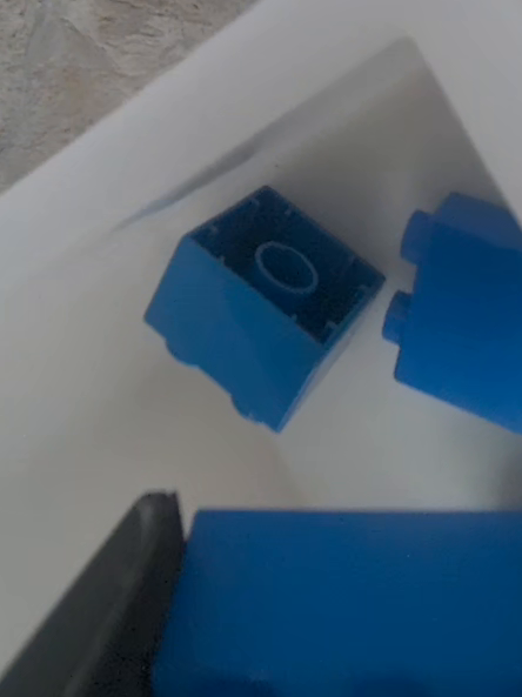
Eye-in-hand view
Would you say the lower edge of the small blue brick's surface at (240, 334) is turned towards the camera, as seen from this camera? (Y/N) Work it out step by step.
Normal (right, down, forward): [-0.41, 0.37, -0.83]
Result: N

